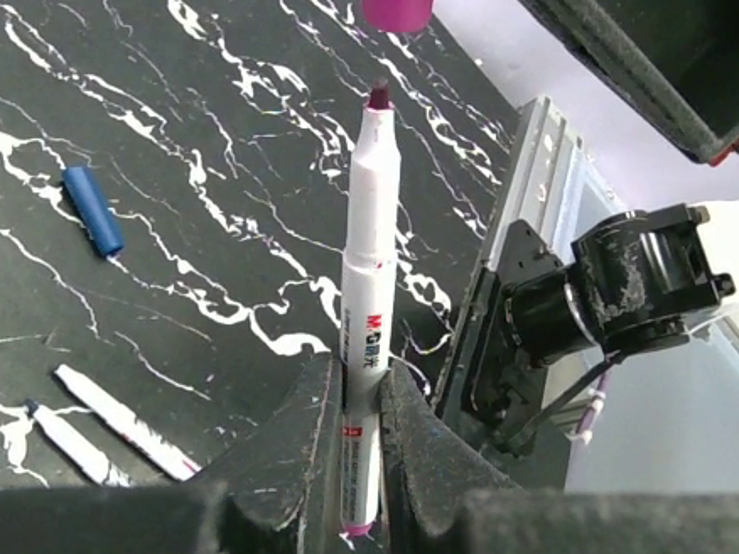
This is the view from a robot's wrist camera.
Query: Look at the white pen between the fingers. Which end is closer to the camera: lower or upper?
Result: the upper end
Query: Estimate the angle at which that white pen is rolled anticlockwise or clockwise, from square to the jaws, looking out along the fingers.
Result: 3 degrees clockwise
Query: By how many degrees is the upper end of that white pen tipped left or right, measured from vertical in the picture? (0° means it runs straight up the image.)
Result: 3 degrees right
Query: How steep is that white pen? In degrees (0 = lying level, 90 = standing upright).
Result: 44 degrees
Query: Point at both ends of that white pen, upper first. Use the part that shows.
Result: (381, 83) and (354, 534)
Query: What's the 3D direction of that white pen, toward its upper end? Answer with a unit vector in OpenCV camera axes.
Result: (0.05, -0.82, -0.57)
